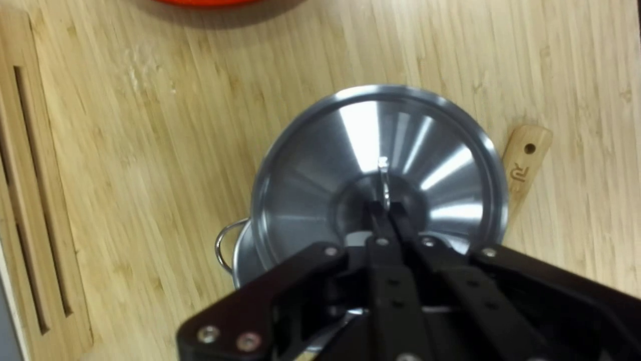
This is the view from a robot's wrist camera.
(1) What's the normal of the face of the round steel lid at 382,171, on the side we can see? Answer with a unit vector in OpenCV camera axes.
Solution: [-0.05, 0.22, -0.97]
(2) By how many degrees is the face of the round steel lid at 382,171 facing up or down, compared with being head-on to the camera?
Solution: 11° down
